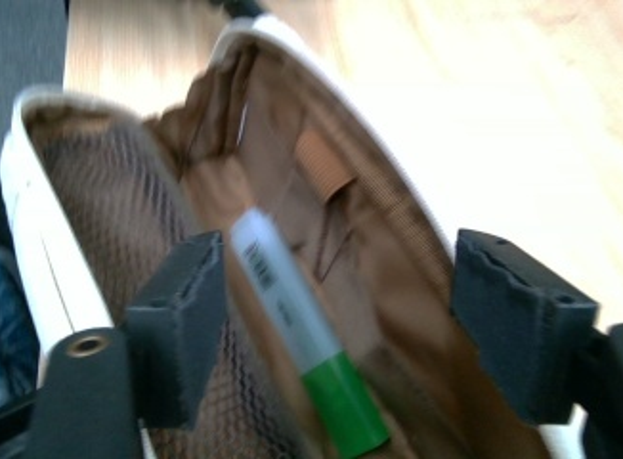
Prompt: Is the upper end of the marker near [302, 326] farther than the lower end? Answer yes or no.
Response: Yes

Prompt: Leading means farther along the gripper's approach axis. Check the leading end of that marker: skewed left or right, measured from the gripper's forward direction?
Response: Left

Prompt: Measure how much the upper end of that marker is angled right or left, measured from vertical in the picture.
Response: Left by 28 degrees

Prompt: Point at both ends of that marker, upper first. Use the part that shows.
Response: [241, 214] and [370, 452]

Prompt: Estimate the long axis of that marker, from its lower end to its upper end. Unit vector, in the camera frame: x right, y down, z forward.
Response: (-0.48, -0.76, 0.44)

